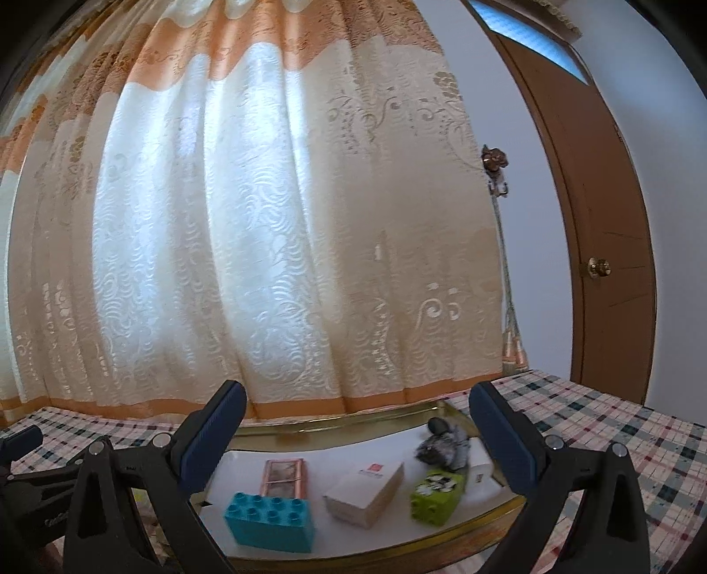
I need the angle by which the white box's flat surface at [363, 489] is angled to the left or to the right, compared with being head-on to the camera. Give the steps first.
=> Normal (right, down, forward): (-0.06, -1.00, -0.01)
Result: To the left by 4°
